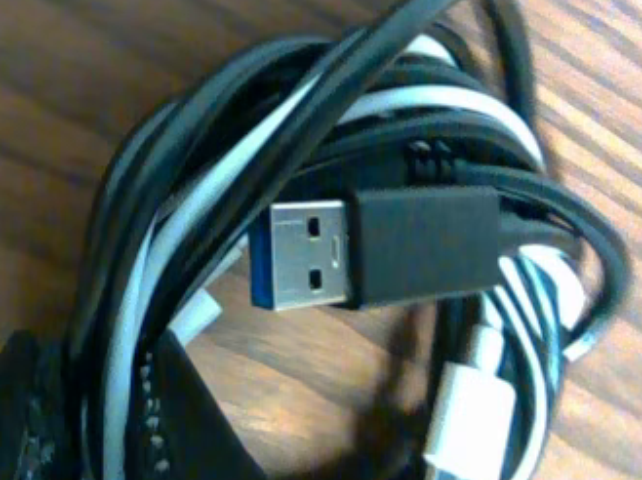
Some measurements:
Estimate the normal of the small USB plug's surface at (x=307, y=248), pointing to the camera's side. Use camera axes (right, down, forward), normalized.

(0.53, 0.14, -0.84)

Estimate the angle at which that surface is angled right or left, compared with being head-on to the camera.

Right by 31 deg

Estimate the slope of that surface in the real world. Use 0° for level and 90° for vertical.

13 deg

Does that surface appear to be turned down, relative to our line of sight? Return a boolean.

True

